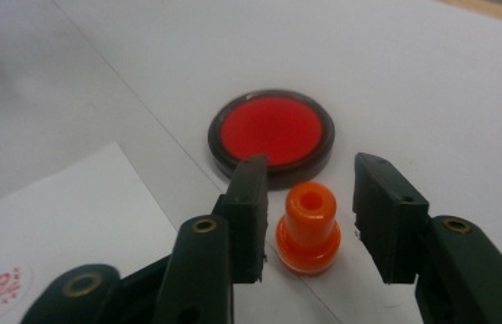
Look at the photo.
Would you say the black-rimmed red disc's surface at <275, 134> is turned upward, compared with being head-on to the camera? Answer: Yep.
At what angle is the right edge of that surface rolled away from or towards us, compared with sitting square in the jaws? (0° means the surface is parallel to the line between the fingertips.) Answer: 2° towards.
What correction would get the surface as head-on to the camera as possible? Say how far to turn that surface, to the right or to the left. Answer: Turn it 4° right.
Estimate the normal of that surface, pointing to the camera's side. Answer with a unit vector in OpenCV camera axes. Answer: x=-0.12, y=-0.65, z=-0.75
